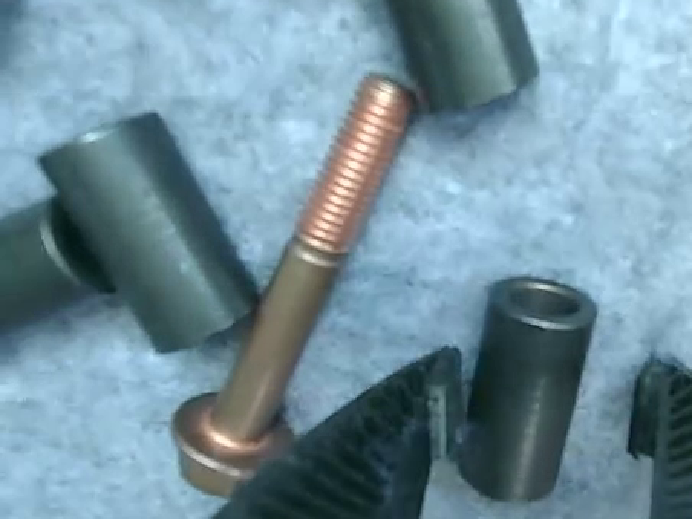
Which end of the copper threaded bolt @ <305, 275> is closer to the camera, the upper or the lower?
The upper end.
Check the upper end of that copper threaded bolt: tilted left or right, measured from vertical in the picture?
Right.
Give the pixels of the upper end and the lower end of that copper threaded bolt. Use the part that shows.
<391, 80> and <208, 492>
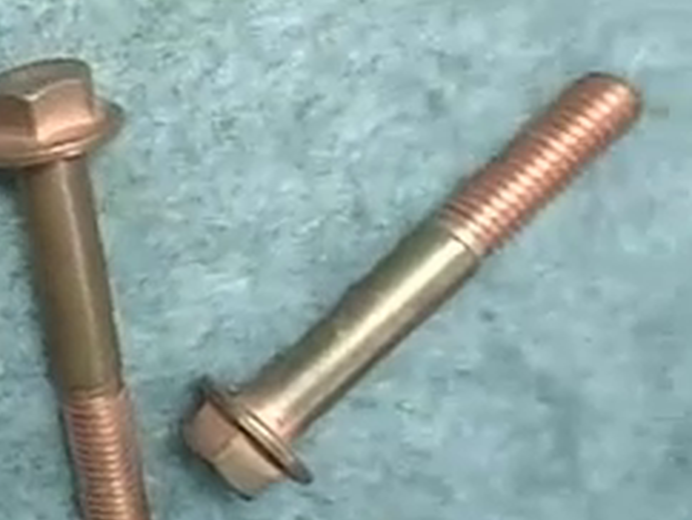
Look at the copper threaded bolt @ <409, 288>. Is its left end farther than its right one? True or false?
False.
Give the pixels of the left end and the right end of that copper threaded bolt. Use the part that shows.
<216, 471> and <624, 80>
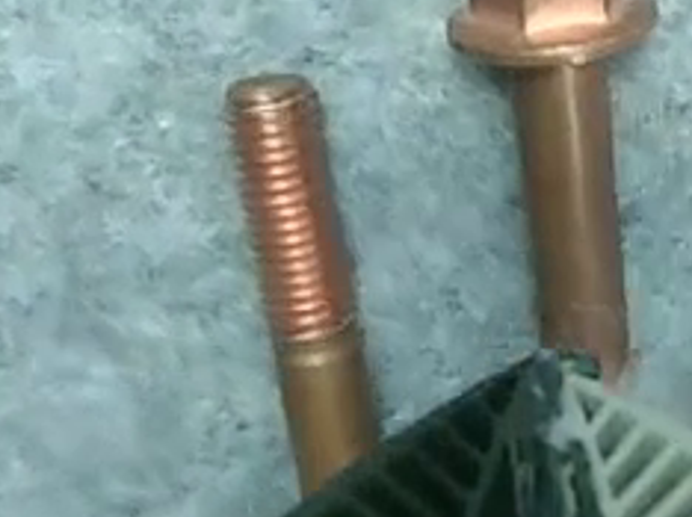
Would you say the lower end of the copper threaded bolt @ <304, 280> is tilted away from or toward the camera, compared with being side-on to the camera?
Away from the camera.
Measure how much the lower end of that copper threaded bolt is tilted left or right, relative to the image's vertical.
11° right.
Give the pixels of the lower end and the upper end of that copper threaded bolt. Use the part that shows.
<345, 486> and <263, 75>
